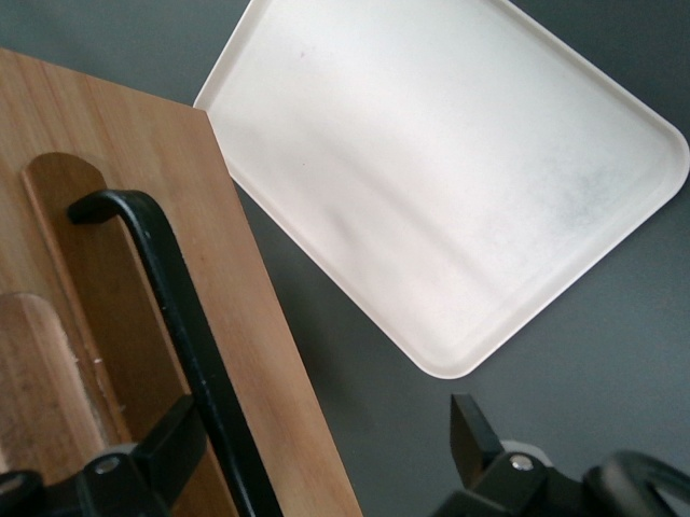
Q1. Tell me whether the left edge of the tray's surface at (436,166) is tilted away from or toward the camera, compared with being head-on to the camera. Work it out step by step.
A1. Normal (right, down, forward): (-0.39, 0.15, -0.91)
Result: away from the camera

